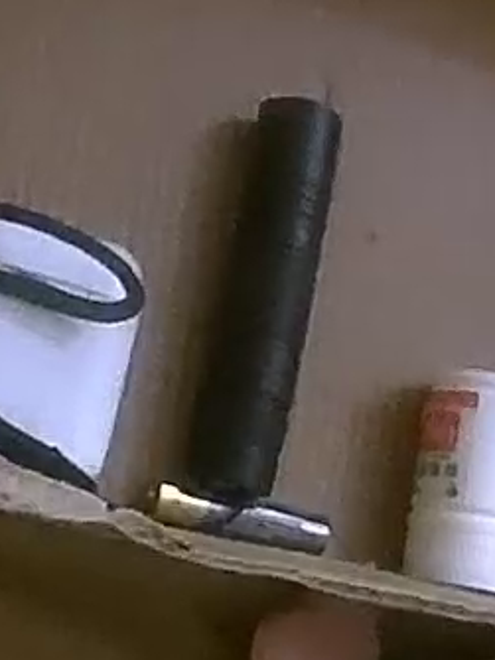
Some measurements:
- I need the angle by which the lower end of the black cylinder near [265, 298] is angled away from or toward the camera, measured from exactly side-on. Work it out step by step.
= Ends: lower [224, 500]; upper [298, 95]
Axis, upper to lower (right, down, forward): x=-0.20, y=0.96, z=-0.21
Result: Toward by 14°.
